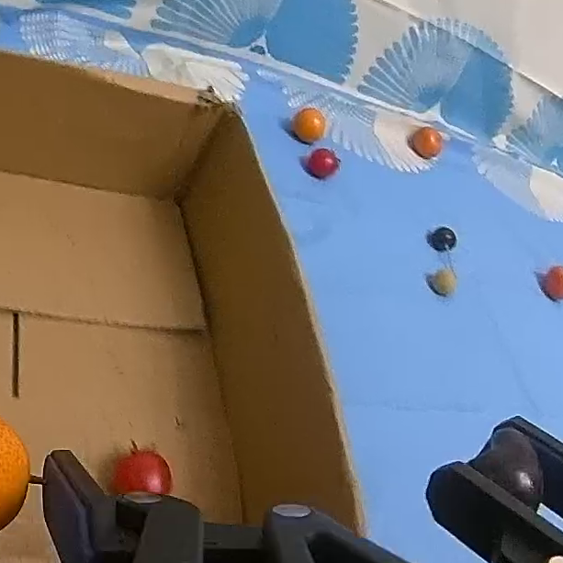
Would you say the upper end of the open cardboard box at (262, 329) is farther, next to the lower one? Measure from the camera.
yes
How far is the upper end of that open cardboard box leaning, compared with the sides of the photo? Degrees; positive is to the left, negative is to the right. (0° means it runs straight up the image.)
13
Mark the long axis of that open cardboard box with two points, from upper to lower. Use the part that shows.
(201, 114) and (302, 548)
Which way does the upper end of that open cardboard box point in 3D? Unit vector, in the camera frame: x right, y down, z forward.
[-0.23, -0.76, 0.60]
